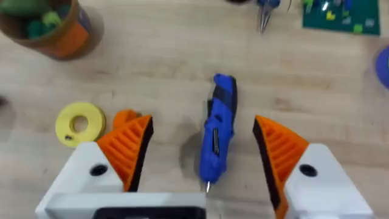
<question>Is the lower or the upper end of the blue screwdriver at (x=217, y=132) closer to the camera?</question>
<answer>lower</answer>
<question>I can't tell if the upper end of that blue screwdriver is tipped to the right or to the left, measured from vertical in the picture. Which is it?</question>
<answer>right</answer>
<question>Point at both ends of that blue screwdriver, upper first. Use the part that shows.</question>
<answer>(x=228, y=75) and (x=206, y=192)</answer>
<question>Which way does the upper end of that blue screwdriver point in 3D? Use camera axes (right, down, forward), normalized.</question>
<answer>x=0.21, y=-0.95, z=0.25</answer>
